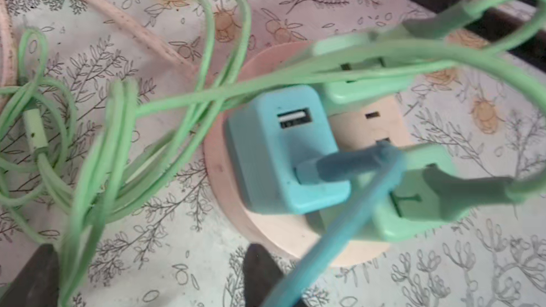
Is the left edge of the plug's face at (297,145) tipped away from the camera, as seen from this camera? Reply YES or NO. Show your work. Normal (right, down, forward): x=0.37, y=-0.10, z=-0.92
Result: NO
